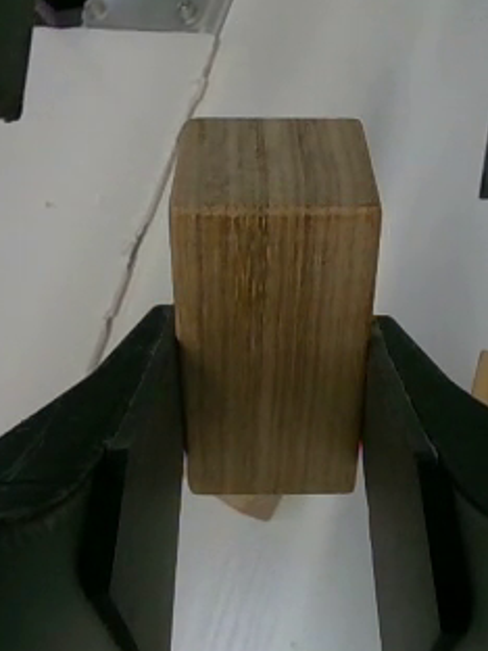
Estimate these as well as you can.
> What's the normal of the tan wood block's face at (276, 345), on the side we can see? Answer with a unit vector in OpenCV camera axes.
(-0.03, 0.62, -0.78)
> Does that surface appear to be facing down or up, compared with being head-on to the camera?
Down.
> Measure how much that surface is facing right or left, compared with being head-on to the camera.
0 degrees.
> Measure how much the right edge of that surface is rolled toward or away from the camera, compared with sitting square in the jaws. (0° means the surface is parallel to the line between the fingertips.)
0 degrees.
